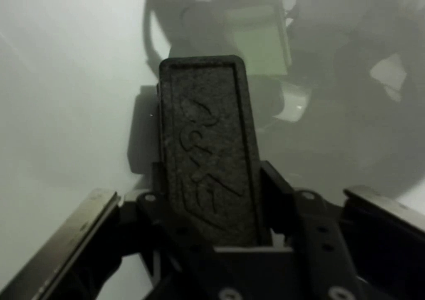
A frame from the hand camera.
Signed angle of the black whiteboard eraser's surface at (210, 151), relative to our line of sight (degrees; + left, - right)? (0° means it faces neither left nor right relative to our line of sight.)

-12

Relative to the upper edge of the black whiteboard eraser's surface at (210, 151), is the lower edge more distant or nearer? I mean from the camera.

Nearer.

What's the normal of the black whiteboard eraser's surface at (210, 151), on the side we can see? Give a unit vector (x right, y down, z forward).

[0.20, -0.33, -0.92]

